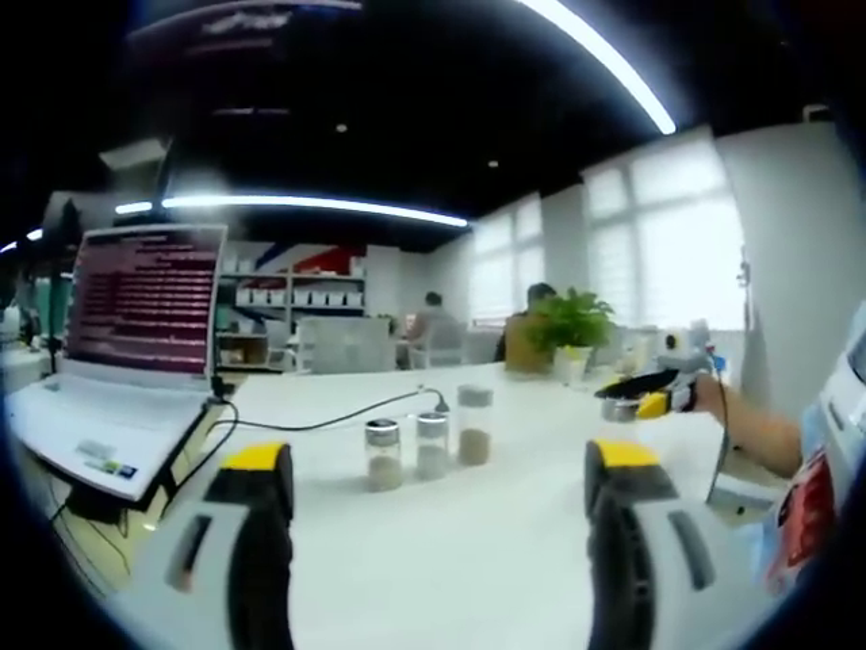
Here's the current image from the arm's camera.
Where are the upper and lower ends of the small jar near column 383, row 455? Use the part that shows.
column 380, row 419 and column 387, row 490

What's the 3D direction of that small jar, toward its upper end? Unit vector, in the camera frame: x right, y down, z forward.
x=-0.03, y=-1.00, z=0.02

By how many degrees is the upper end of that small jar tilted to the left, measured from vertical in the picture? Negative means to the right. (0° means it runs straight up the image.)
6

